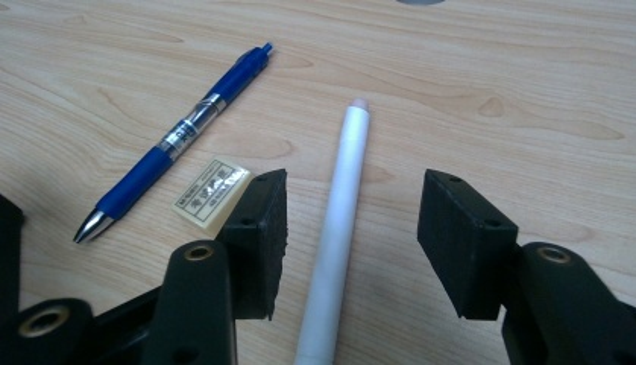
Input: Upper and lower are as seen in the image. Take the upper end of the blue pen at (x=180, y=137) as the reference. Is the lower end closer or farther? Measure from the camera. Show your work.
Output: Ends: lower (x=77, y=242); upper (x=270, y=44)
Axis, upper to lower (right, down, forward): [-0.51, 0.75, -0.42]
Result: closer
